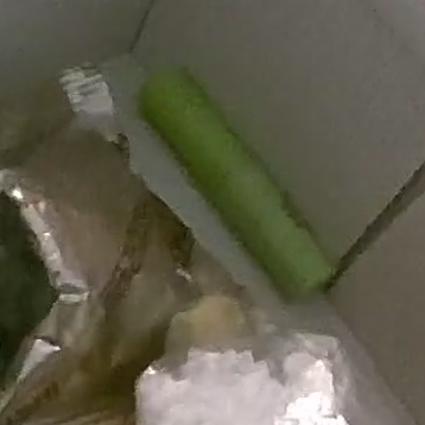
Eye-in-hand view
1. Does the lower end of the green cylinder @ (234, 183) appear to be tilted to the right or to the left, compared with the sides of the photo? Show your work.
Ends: lower (313, 299); upper (149, 71)
Result: right
